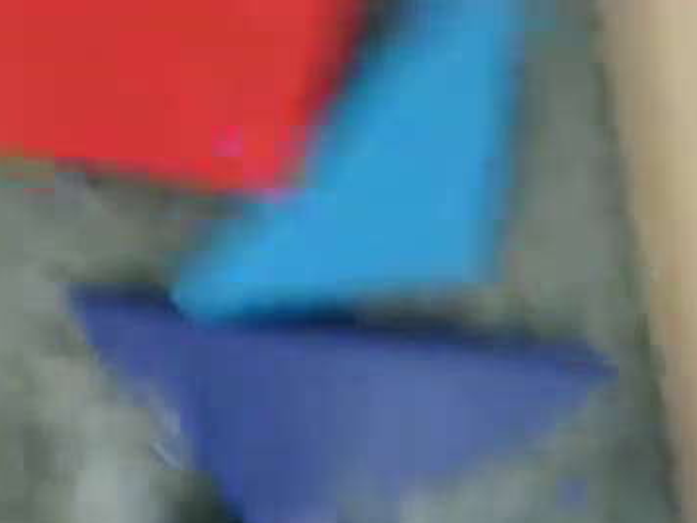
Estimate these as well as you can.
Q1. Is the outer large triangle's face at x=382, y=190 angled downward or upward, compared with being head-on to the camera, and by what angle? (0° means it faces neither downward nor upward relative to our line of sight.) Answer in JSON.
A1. {"direction": "down", "degrees": 15}

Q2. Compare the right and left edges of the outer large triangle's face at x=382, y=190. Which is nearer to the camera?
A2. left

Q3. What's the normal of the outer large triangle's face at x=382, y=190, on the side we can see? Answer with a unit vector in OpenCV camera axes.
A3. [0.23, 0.32, -0.92]

